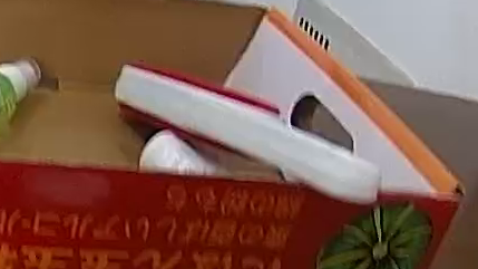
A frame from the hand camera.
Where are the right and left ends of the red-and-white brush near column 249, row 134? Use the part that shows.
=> column 379, row 194 and column 117, row 80
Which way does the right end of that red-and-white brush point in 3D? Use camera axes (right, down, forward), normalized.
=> x=0.50, y=0.21, z=-0.84
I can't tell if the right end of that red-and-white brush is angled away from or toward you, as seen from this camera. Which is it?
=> toward me
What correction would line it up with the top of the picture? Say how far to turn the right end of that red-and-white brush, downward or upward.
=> turn it 24° upward
